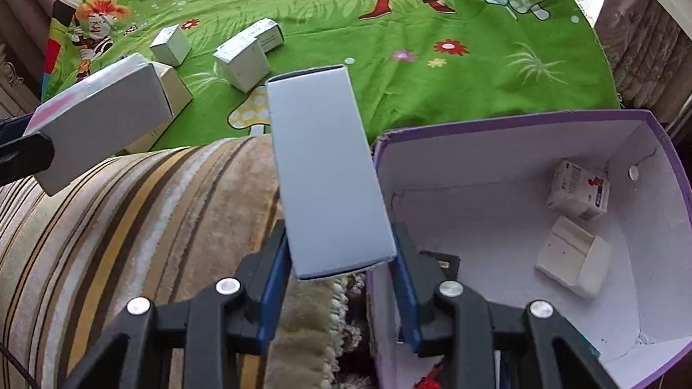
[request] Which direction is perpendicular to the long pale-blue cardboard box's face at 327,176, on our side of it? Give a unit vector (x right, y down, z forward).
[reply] [0.03, -0.23, -0.97]
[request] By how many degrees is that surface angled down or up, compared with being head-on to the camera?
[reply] 17 deg up.
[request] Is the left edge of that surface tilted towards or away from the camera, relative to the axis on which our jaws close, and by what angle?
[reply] 1 deg towards.
